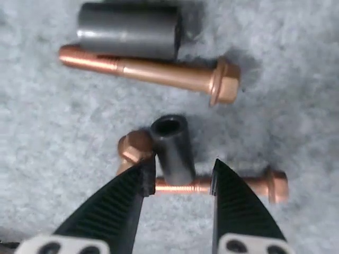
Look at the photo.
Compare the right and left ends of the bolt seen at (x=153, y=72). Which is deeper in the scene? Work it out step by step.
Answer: Ends: left (x=59, y=54); right (x=238, y=87)
Axis, right to left (right, down, forward): (-0.97, -0.20, 0.14)
Result: the left end
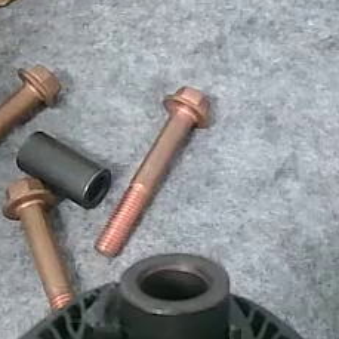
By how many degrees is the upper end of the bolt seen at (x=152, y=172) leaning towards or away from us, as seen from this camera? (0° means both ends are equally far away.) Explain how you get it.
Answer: Ends: upper (x=200, y=91); lower (x=103, y=254)
Axis, lower to upper (right, down, forward): (0.48, -0.83, 0.29)
Result: 16° away from us
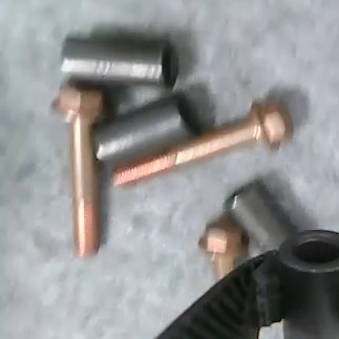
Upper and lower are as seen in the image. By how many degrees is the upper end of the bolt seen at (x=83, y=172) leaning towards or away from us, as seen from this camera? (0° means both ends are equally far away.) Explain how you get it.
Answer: Ends: upper (x=77, y=85); lower (x=88, y=256)
Axis, lower to upper (right, down, forward): (0.03, -0.88, -0.48)
Result: 29° towards us
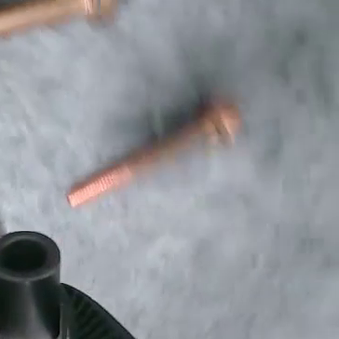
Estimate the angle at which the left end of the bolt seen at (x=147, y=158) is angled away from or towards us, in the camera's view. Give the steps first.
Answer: Ends: left (x=68, y=200); right (x=237, y=109)
Axis, right to left (right, down, forward): (-0.89, 0.46, 0.06)
Result: 5° away from us
